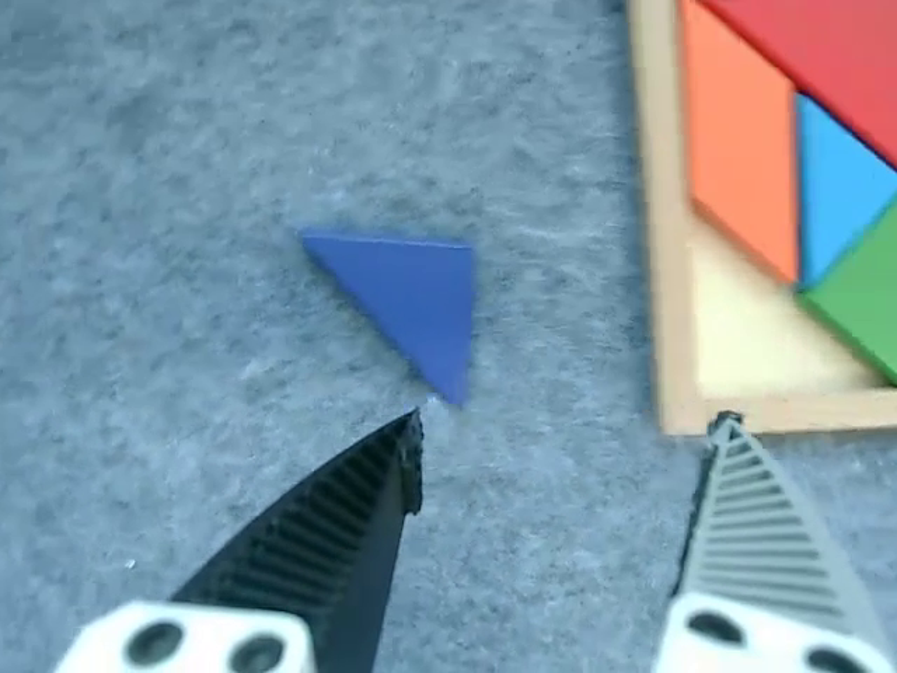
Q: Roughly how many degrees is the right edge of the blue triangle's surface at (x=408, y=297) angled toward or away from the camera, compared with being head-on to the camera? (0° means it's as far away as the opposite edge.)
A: 7 deg toward
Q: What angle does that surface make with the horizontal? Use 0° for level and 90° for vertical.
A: 3 deg
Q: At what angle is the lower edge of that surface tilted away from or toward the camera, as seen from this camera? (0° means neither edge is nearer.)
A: 7 deg away
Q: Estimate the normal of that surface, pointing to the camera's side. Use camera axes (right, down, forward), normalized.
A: (-0.07, 0.18, -0.98)
